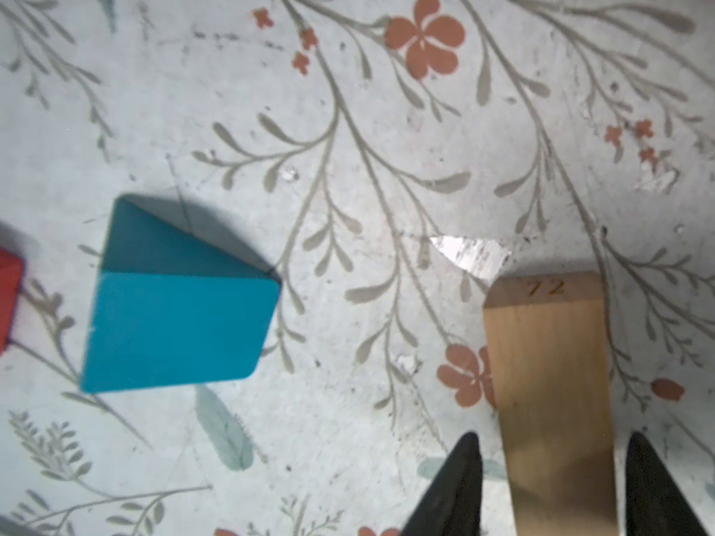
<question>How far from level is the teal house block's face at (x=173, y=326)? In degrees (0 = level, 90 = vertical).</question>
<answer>44 degrees</answer>
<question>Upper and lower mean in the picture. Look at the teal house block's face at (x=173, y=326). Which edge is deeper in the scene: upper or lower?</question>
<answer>the lower edge</answer>
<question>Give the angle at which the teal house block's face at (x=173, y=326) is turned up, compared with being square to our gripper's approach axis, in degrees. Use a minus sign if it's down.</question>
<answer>-11</answer>
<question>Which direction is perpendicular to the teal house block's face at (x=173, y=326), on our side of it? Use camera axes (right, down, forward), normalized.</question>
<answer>(0.24, 0.57, -0.79)</answer>
